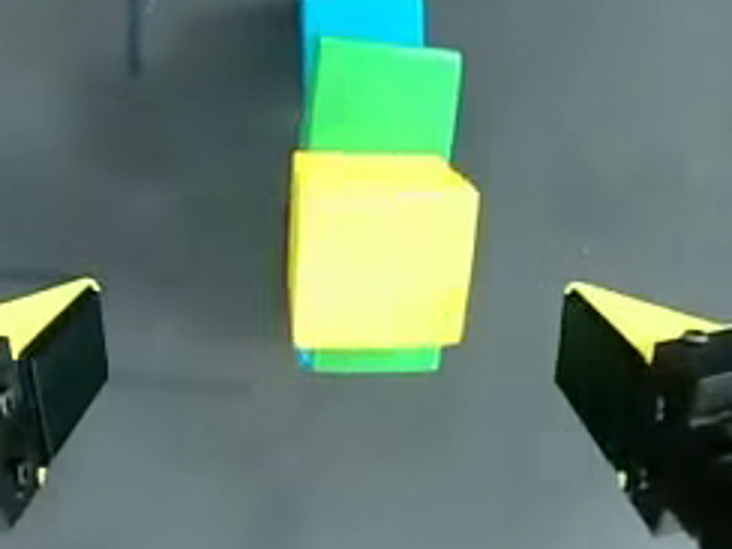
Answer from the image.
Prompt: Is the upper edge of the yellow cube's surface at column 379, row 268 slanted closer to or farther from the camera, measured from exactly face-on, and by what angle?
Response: closer to the camera by 22 degrees

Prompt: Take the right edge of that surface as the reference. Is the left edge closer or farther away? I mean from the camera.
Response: closer

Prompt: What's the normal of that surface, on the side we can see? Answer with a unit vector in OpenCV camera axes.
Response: [0.15, 0.38, -0.91]

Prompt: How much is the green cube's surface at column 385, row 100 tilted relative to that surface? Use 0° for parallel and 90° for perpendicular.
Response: 1 degree

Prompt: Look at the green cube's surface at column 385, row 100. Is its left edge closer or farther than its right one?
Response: closer

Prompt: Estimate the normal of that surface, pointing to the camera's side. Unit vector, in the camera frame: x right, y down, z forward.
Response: [0.14, 0.37, -0.92]

